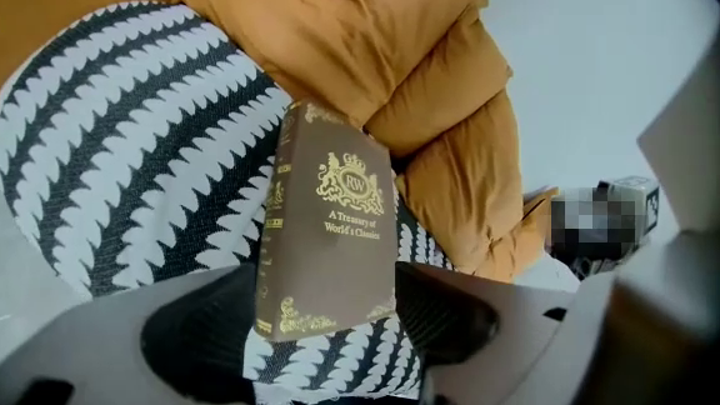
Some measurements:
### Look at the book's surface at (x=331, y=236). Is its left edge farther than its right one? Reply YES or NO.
NO

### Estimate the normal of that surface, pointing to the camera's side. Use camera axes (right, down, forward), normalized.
(0.70, -0.20, -0.68)

